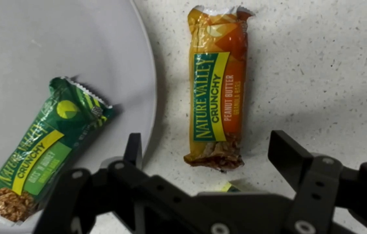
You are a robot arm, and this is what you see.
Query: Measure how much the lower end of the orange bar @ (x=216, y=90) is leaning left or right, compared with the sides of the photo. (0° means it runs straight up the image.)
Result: 3 degrees left
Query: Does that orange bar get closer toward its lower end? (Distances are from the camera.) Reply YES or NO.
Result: NO
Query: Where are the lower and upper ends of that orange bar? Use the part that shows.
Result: (x=212, y=171) and (x=221, y=4)
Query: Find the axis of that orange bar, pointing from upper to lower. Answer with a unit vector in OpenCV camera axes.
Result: x=-0.02, y=0.97, z=0.25
